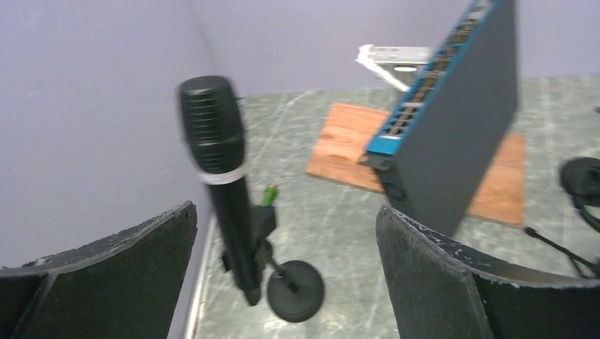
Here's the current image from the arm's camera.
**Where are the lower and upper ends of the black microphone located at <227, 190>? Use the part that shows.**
<253, 305> and <202, 76>

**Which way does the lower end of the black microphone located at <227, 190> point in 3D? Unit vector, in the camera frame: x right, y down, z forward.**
(0.04, 0.84, 0.55)

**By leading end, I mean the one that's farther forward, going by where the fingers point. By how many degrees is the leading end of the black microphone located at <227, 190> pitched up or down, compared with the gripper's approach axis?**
73 deg up.

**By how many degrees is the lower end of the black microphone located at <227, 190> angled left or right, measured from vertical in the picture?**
12 deg right.

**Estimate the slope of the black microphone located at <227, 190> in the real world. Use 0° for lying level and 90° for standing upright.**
65 deg.

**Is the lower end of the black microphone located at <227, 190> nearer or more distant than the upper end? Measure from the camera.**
More distant.

